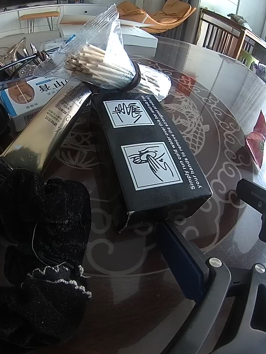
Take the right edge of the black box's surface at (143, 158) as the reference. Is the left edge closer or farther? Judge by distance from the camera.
closer

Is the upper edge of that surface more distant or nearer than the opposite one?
more distant

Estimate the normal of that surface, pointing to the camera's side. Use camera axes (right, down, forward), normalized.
x=0.23, y=-0.52, z=-0.82

